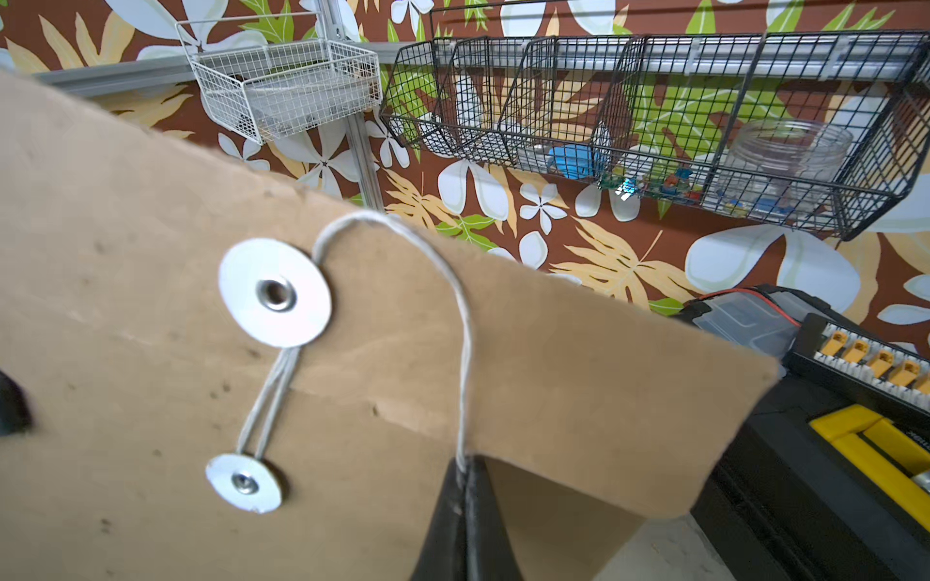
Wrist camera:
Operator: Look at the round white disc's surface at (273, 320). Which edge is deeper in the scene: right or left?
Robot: left
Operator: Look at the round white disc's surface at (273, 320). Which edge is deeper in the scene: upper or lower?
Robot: lower
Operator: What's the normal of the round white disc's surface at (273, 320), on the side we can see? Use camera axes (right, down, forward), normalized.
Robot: x=-0.11, y=0.38, z=-0.92
